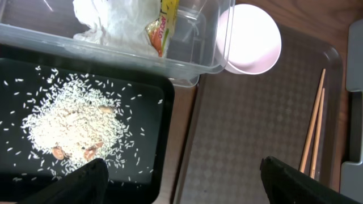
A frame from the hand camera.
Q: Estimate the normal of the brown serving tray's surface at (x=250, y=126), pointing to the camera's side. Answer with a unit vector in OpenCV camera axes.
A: [0.22, -0.09, -0.97]
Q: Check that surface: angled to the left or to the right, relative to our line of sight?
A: Right.
